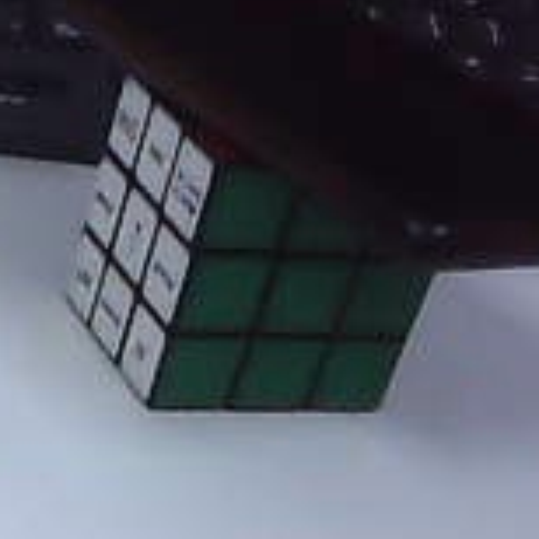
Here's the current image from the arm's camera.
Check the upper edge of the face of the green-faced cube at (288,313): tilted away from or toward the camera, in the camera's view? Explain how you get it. Normal (right, down, forward): [0.41, 0.43, -0.80]
Result: Toward the camera.
